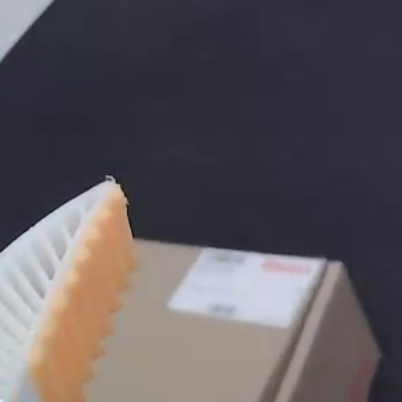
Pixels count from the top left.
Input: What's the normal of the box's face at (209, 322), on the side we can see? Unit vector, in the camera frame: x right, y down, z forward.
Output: x=-0.36, y=-0.71, z=-0.60
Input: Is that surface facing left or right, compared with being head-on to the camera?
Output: left
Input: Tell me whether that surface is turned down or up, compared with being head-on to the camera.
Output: up
